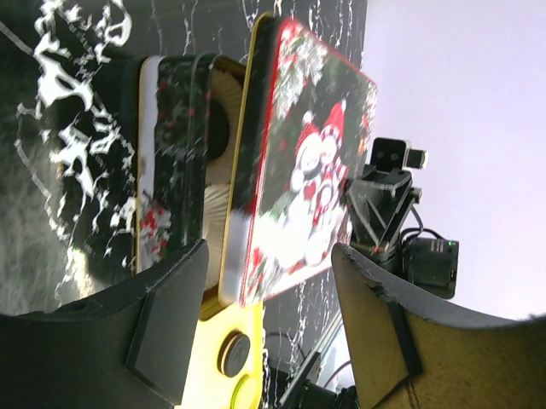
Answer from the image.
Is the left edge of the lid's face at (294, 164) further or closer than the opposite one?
closer
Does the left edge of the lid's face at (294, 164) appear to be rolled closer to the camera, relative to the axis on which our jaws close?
yes
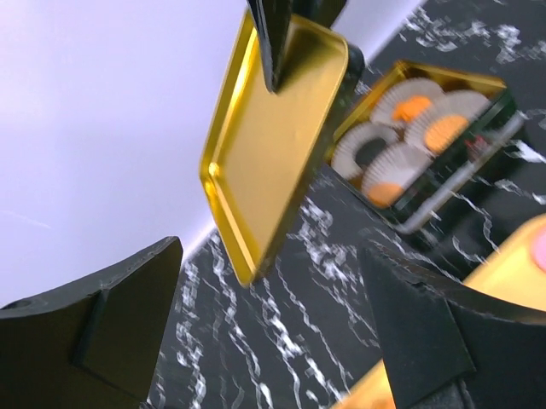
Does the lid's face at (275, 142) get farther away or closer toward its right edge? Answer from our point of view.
closer
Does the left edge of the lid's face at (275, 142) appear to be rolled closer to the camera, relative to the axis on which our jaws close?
no
